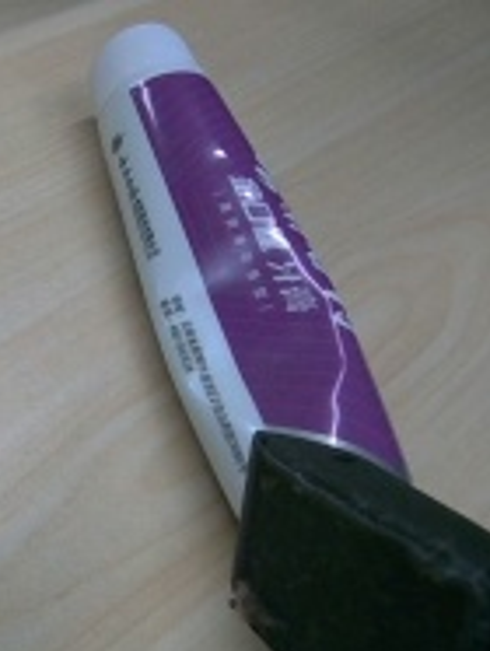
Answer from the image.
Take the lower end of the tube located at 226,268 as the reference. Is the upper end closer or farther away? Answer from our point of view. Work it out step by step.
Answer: Ends: upper 116,35; lower 334,501
Axis, lower to upper (right, down, forward): (-0.36, -0.81, 0.47)
Result: Farther away.
